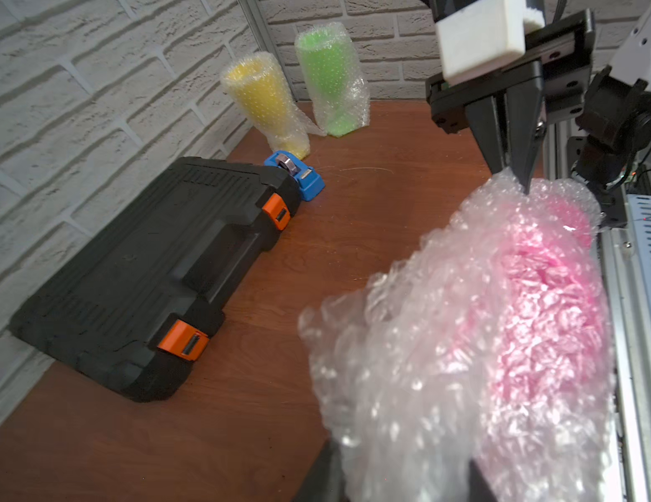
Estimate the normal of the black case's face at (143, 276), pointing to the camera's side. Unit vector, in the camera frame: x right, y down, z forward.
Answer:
[-0.35, -0.60, -0.72]
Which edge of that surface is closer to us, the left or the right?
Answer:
right
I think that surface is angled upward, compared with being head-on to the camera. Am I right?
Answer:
yep
